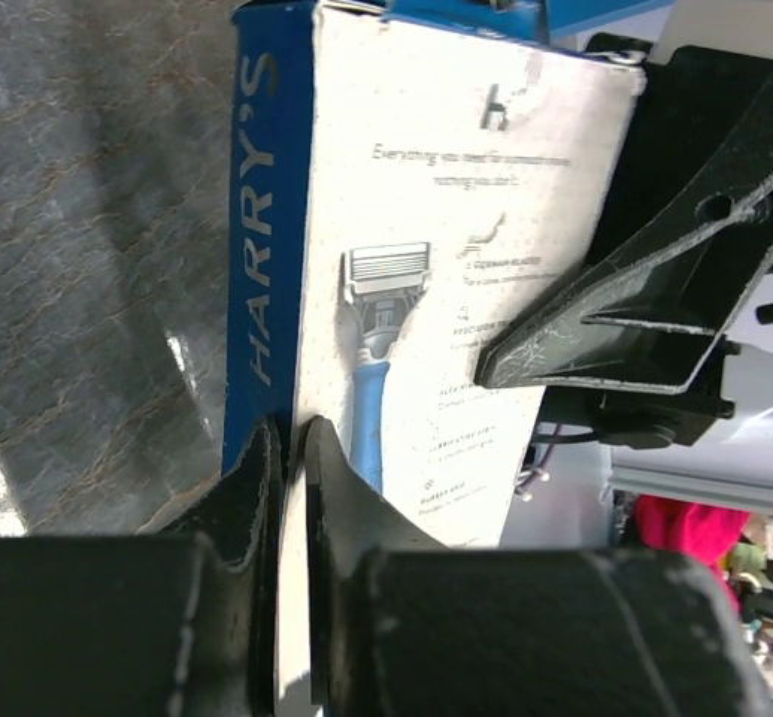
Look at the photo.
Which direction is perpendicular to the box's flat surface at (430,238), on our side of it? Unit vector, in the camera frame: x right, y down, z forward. [0.67, 0.40, -0.62]
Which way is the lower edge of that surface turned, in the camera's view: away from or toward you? Away from me.
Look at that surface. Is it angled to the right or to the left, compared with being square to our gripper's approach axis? To the right.
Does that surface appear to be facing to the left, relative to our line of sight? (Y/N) N
